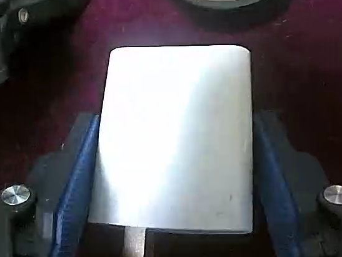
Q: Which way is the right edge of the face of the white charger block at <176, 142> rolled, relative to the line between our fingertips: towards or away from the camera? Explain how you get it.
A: Normal (right, down, forward): x=-0.14, y=-0.31, z=-0.94
Line between the fingertips: x=1.00, y=0.00, z=0.00
Result: Towards
